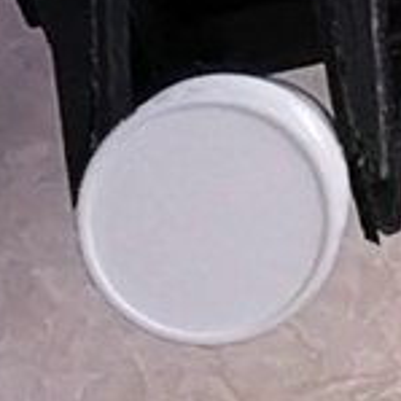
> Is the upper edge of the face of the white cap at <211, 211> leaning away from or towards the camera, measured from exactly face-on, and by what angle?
towards by 11 degrees
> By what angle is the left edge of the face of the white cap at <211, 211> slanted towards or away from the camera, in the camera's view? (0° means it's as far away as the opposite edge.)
away by 7 degrees
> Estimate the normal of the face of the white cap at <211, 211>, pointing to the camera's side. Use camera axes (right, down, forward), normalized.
[-0.13, 0.18, -0.97]
